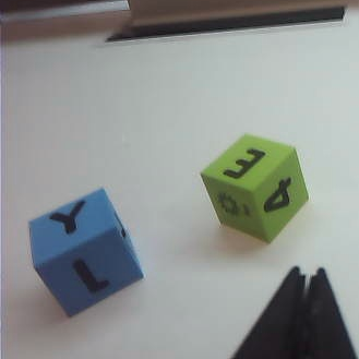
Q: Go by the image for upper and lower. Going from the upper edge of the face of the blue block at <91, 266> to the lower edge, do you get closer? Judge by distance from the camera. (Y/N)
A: N
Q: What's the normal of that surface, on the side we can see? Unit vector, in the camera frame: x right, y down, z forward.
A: (0.29, 0.49, -0.82)
